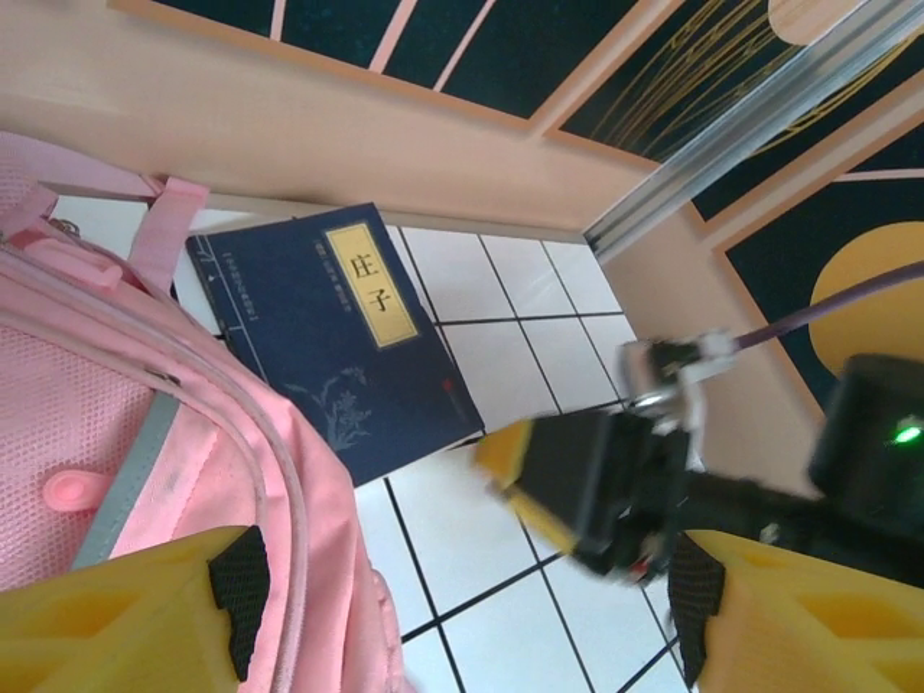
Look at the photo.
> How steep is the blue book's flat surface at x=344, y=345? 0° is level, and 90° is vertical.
15°.
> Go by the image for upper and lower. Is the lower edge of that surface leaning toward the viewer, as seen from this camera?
Yes.
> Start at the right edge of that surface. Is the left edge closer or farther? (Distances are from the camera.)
Closer.
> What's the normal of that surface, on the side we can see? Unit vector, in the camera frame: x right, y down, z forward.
(0.42, -0.38, -0.83)
